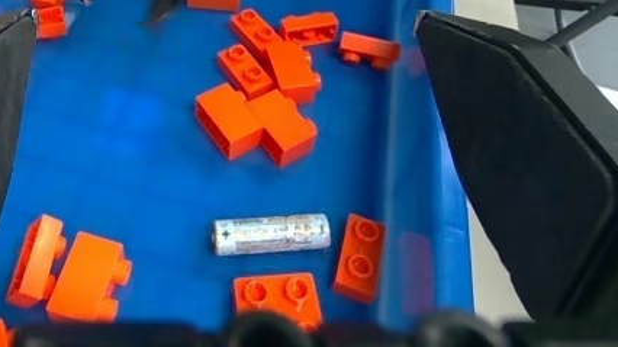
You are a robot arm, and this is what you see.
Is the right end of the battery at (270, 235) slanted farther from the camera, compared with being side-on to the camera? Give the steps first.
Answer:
Ends: right (330, 231); left (212, 238)
Axis, left to right (right, down, forward): (0.96, -0.07, 0.26)
Result: yes
